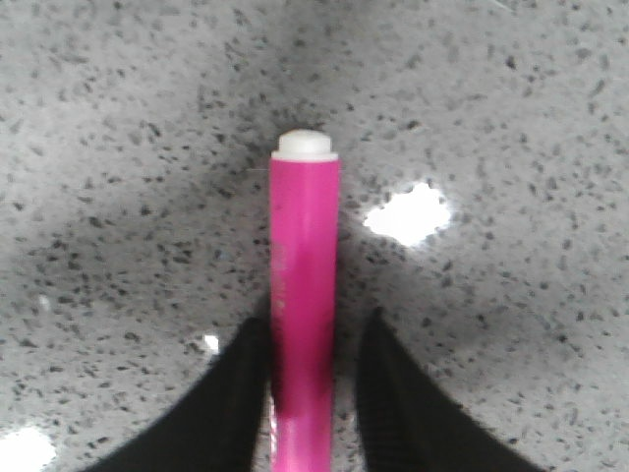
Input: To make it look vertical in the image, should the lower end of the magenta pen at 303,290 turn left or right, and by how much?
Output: turn it right by 1°
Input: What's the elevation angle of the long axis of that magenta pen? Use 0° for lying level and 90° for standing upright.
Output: 2°
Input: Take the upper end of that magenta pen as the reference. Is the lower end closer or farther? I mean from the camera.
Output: farther
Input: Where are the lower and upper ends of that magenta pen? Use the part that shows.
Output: 301,471 and 305,130
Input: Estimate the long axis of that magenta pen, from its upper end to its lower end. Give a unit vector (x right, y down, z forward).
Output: (-0.02, 0.97, 0.25)
